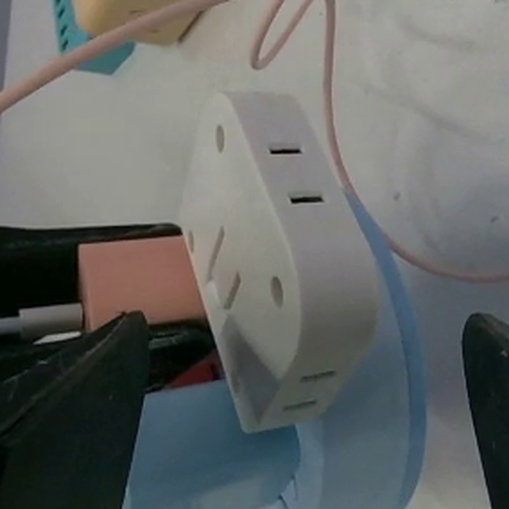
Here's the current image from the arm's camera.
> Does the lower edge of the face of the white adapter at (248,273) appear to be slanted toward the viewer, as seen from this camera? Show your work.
Normal (right, down, forward): (-0.93, 0.10, -0.36)
Result: no
